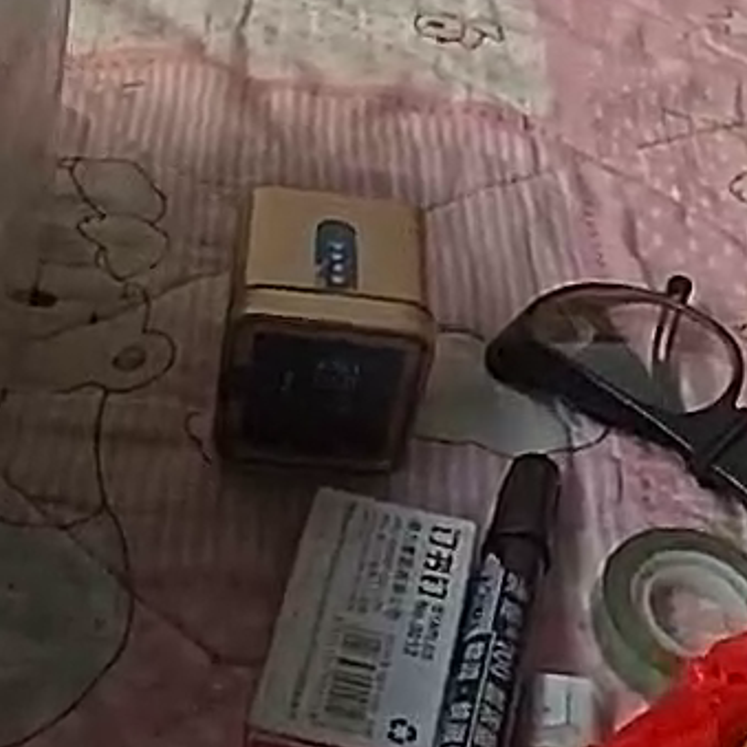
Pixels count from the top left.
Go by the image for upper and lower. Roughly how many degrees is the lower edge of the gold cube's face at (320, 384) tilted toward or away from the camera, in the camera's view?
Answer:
away from the camera by 41°
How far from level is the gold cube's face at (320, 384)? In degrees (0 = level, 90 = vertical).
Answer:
88°
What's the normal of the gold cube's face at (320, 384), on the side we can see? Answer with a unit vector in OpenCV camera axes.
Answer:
[0.00, 0.64, -0.76]
